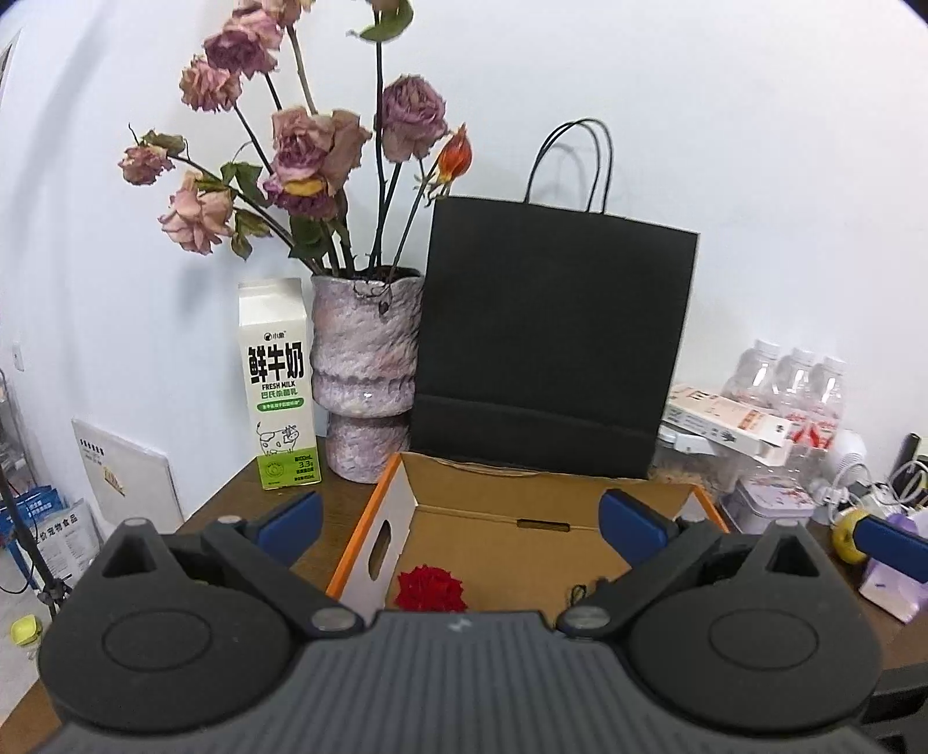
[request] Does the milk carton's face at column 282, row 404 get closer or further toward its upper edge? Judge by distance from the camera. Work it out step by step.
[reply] Normal (right, down, forward): [0.45, 0.33, -0.83]
Result: closer
